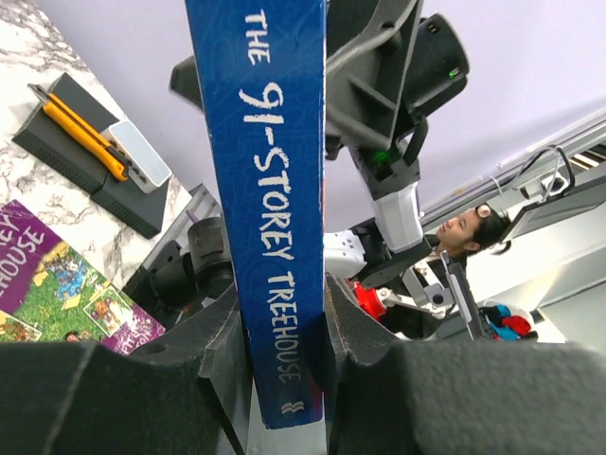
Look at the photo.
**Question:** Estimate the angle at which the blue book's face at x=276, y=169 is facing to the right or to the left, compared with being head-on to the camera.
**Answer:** 2° to the right

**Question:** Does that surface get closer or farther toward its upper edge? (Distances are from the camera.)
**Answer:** closer

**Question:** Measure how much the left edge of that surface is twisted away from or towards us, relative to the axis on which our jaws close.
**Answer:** 6° towards us

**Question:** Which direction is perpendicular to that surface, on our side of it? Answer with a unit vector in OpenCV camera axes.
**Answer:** x=0.10, y=0.52, z=-0.85

